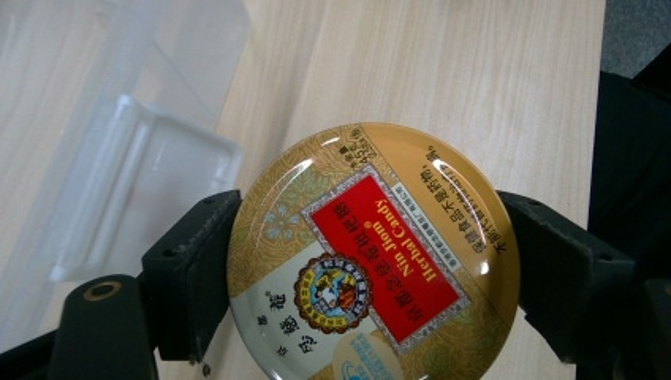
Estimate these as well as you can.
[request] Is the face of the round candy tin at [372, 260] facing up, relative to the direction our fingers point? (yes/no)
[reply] yes
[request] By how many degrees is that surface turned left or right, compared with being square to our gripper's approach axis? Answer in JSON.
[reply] {"direction": "left", "degrees": 2}
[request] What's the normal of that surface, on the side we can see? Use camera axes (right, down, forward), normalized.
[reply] x=-0.03, y=-0.09, z=-1.00
